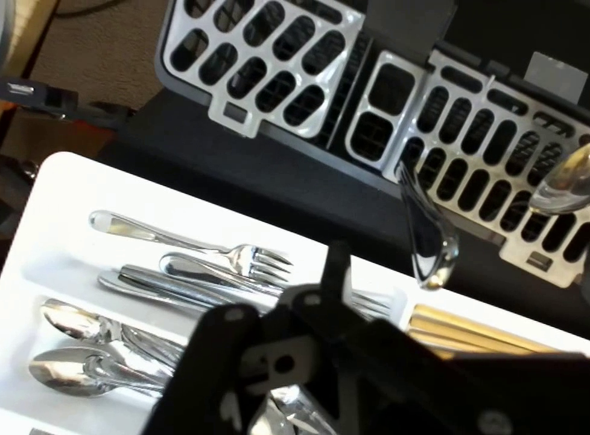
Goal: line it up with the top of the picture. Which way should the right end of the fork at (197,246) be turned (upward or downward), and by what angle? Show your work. Ends: right (289,272); left (89,216)
Result: turn it upward by 15 degrees
